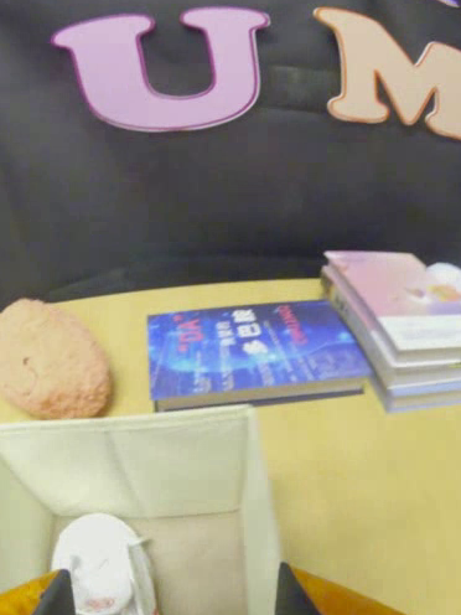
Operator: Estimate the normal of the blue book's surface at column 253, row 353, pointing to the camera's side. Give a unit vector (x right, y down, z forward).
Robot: (0.02, -0.80, -0.60)
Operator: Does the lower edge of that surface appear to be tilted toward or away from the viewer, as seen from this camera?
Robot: Toward the viewer.
